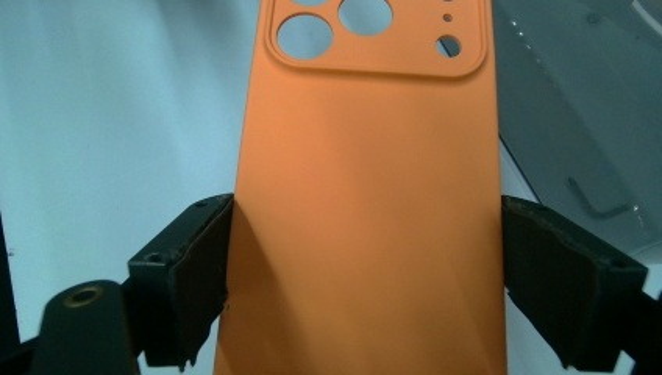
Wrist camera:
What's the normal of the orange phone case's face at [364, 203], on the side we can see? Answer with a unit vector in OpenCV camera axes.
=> (0.00, -0.12, -0.99)
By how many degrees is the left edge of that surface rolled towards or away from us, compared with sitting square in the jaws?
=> 0 degrees
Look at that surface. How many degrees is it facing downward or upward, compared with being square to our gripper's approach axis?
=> Up by 25 degrees
